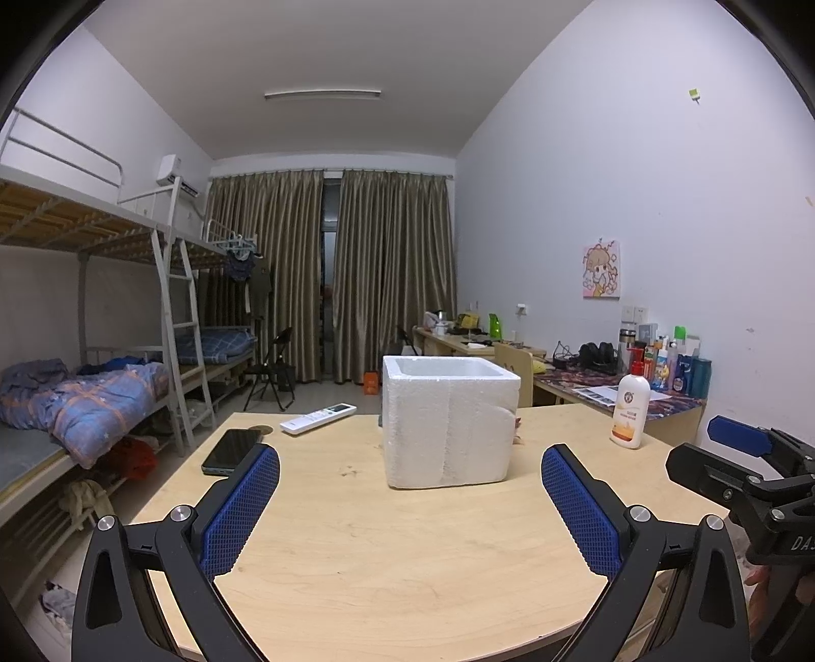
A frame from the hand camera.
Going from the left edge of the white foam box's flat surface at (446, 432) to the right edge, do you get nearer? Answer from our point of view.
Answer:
No
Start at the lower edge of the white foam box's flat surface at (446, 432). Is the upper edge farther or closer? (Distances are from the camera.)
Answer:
Closer
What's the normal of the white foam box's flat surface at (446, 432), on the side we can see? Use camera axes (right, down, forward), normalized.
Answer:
(0.12, 0.09, -0.99)
